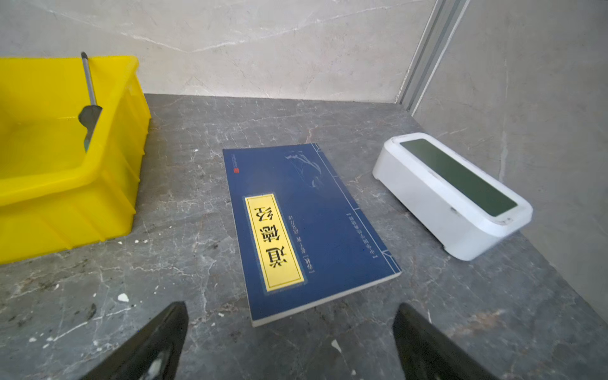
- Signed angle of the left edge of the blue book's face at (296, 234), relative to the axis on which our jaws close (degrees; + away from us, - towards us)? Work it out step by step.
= Normal (right, down, forward): [0.16, -0.71, -0.69]
Line between the fingertips: [1.00, 0.00, 0.07]
Result: -6
